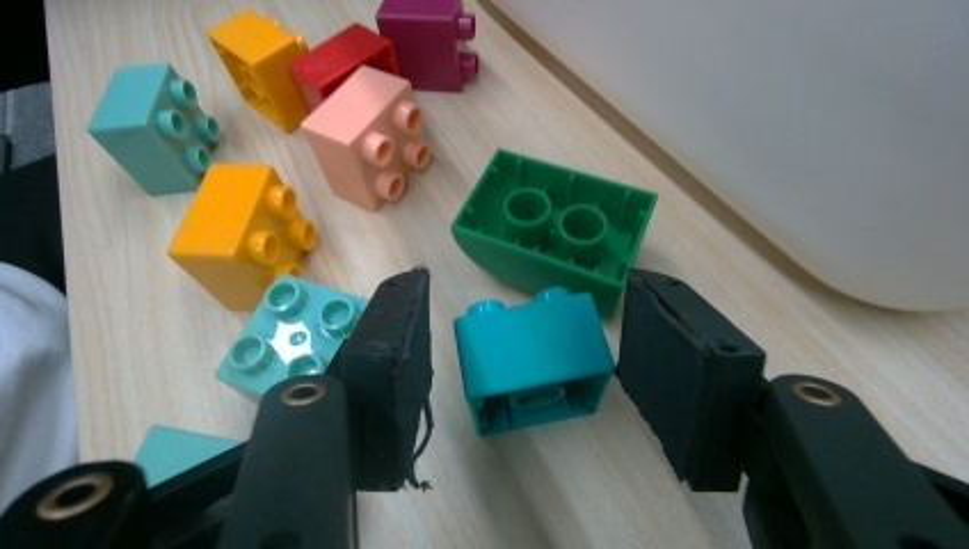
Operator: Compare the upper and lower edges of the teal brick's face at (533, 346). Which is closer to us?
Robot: lower
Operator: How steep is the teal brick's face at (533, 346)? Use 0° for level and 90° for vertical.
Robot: 2 deg
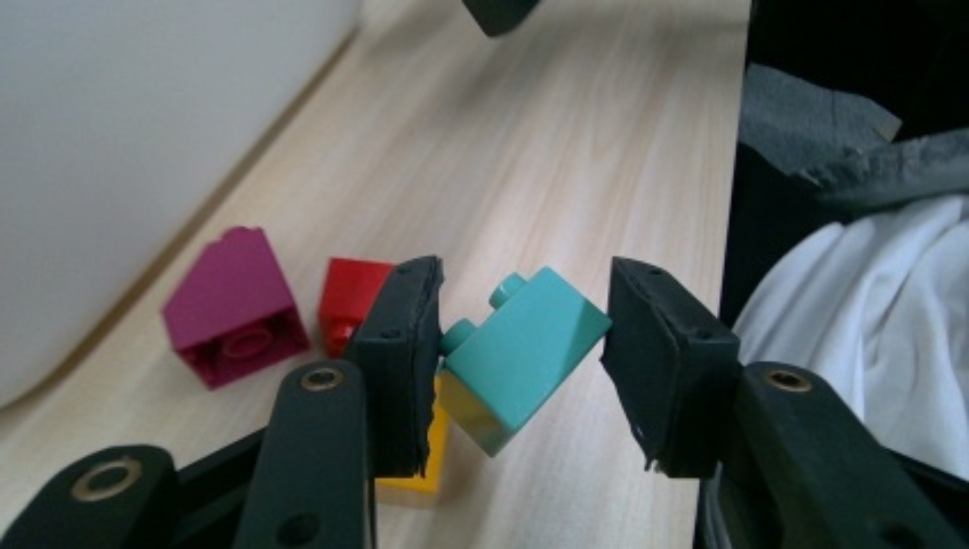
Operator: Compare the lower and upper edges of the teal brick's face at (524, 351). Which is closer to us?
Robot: lower
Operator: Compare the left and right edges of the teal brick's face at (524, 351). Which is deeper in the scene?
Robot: right
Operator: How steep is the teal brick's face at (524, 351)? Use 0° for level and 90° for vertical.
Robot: 5 deg
